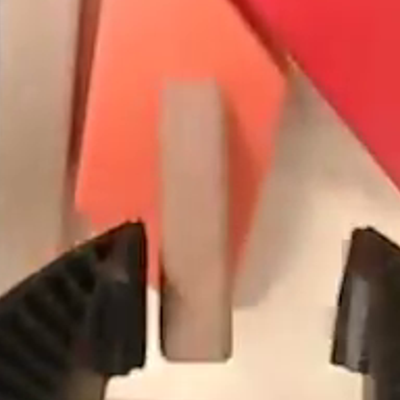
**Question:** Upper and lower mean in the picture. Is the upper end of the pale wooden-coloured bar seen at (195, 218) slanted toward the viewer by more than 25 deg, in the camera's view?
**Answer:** No

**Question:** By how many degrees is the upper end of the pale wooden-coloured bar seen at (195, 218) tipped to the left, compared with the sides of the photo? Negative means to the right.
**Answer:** 1

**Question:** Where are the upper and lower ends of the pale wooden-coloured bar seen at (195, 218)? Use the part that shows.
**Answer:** (193, 80) and (198, 362)

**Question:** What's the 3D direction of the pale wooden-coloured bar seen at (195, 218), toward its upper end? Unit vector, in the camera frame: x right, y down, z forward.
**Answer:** (-0.02, -0.97, -0.23)

